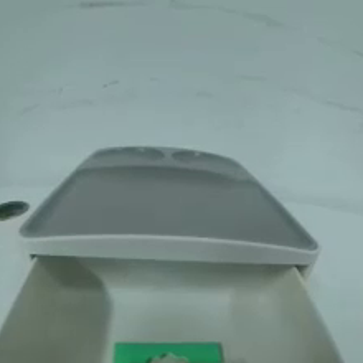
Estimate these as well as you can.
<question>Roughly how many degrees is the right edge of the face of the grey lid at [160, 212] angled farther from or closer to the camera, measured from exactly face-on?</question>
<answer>6° farther from the camera.</answer>
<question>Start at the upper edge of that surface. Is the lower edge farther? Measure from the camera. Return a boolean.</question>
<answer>False</answer>
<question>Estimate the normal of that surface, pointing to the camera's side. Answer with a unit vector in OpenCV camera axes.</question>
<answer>x=0.09, y=-0.95, z=-0.31</answer>
